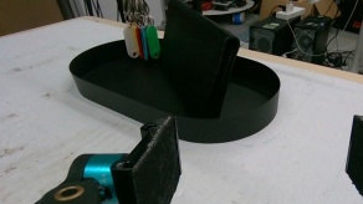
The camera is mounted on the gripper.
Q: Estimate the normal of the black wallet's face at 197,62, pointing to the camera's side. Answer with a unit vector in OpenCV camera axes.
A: [-0.93, -0.10, -0.36]
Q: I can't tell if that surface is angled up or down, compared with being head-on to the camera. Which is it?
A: up
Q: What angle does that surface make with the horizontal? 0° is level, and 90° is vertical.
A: 68°
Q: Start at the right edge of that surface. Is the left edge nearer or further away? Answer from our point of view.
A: further away
